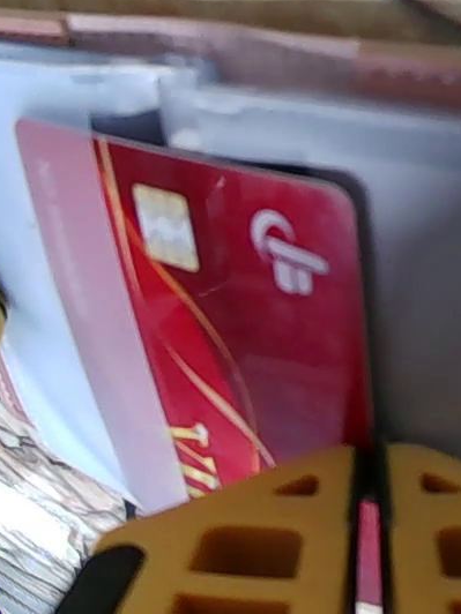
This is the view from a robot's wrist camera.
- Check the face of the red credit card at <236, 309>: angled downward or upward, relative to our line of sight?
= downward
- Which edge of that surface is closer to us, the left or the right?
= the right edge
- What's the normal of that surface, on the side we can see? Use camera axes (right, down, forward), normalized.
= x=-0.56, y=0.55, z=-0.62
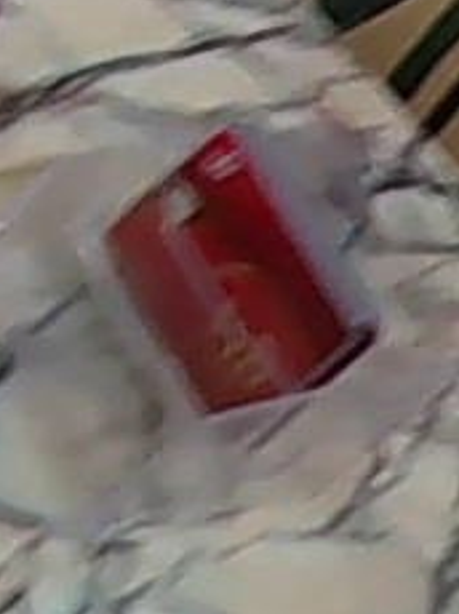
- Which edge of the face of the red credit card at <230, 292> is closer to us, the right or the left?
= the right edge
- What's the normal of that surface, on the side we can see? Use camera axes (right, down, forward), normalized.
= x=-0.44, y=-0.26, z=-0.86
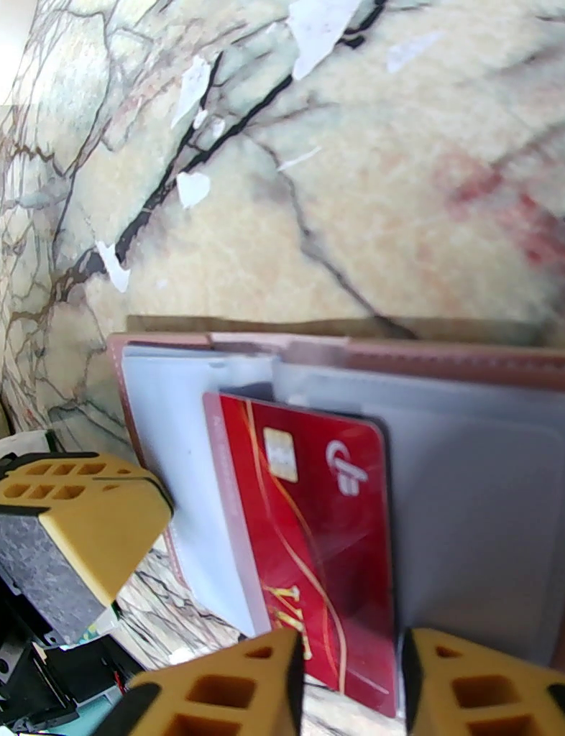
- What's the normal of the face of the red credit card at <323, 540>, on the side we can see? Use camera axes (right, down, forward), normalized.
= x=-0.70, y=0.22, z=-0.68
